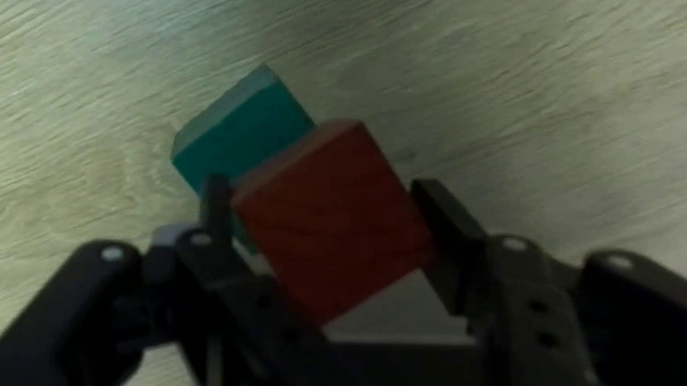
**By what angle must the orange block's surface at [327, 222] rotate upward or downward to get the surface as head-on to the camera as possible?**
Turn it upward by 4 degrees

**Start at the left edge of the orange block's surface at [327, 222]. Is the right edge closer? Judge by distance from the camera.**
Nope

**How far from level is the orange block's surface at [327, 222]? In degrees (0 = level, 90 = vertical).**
19 degrees

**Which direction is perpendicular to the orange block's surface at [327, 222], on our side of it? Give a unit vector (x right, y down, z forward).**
(0.23, 0.01, -0.97)

